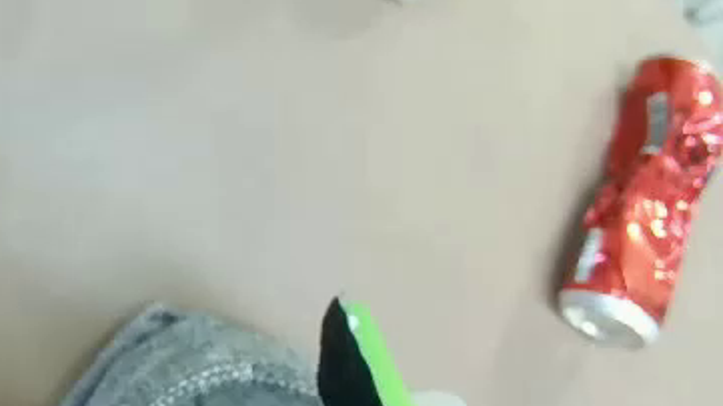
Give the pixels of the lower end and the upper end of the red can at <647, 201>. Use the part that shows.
<603, 343> and <677, 56>
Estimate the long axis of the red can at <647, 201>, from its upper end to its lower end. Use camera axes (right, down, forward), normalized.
[-0.40, 0.86, -0.31]
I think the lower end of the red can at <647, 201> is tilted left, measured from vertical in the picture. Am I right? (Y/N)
Y
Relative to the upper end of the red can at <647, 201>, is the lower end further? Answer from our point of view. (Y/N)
N
